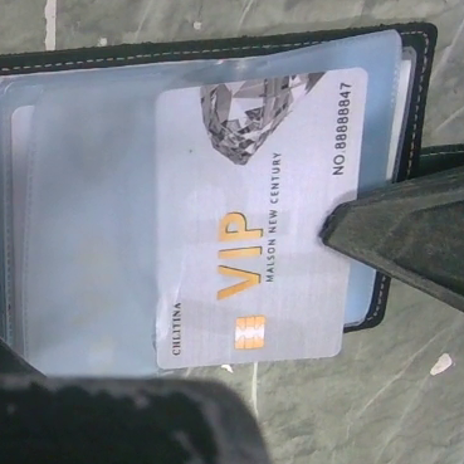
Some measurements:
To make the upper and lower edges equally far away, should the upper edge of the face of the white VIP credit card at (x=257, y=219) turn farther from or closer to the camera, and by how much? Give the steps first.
Normal (right, down, forward): (0.51, 0.31, -0.80)
Result: turn it 20 degrees farther from the camera
